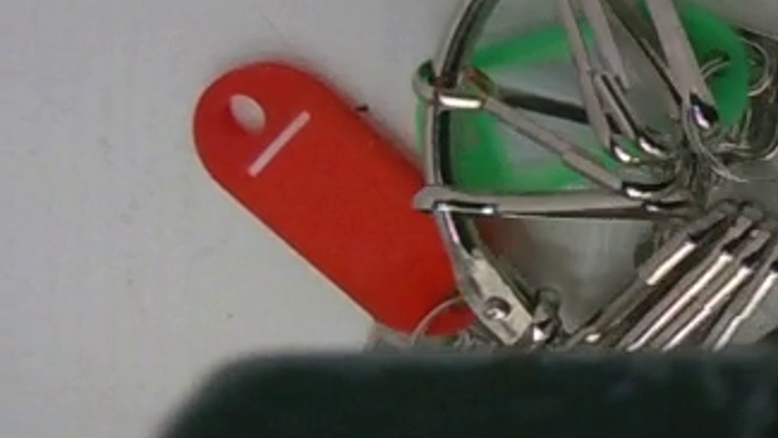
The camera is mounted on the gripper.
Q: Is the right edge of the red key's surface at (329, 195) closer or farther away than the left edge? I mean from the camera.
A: Closer.
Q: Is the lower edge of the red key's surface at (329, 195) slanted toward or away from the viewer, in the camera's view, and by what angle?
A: Away from the viewer by 24 degrees.
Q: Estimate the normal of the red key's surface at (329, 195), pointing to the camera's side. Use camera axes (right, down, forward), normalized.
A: (-0.46, 0.38, -0.81)
